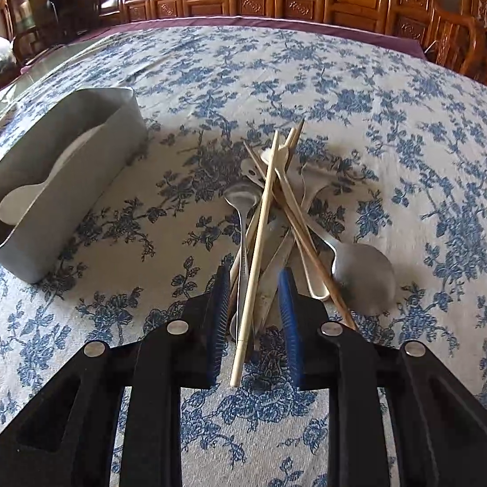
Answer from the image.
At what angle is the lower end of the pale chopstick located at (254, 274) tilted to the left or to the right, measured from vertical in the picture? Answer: left by 10°
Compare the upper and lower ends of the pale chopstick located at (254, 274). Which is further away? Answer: upper
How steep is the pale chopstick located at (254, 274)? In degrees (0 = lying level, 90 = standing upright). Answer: 7°
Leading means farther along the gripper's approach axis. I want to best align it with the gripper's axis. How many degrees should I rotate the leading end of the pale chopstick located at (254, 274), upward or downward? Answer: turn it down by 45°
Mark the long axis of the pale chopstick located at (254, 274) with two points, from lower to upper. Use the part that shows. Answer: (234, 387) and (272, 159)
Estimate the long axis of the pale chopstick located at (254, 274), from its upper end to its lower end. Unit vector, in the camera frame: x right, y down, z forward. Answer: [-0.17, 0.91, -0.38]
